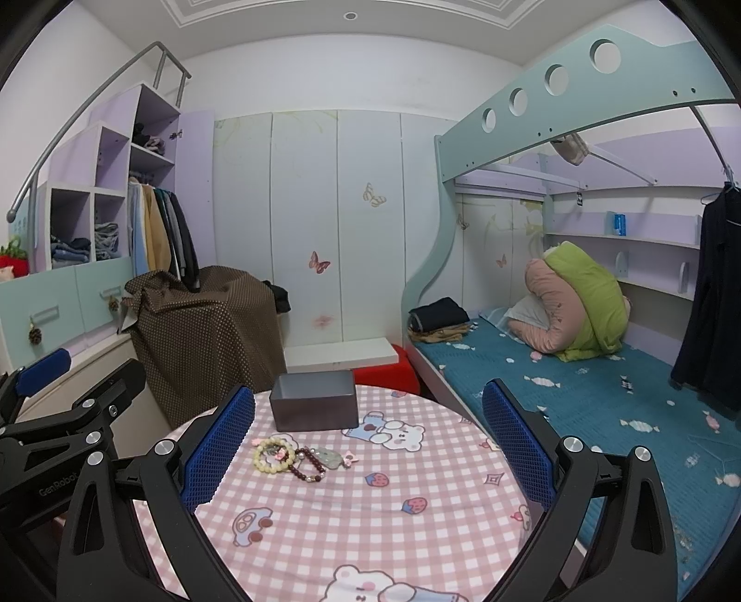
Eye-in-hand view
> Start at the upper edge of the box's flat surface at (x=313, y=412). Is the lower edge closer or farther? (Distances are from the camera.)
Farther.
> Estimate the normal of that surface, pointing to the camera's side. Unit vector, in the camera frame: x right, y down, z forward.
[0.11, 0.20, -0.97]
